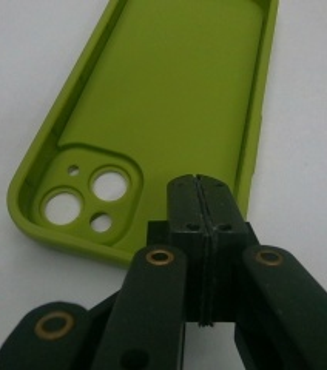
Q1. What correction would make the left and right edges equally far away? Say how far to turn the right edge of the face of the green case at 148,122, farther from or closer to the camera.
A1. Turn it closer to the camera by 4 degrees.

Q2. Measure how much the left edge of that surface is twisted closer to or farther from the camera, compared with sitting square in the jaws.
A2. Closer by 5 degrees.

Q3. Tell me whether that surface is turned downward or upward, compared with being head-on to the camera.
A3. Up.

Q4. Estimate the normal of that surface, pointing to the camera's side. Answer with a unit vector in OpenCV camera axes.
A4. [0.09, -0.42, -0.90]

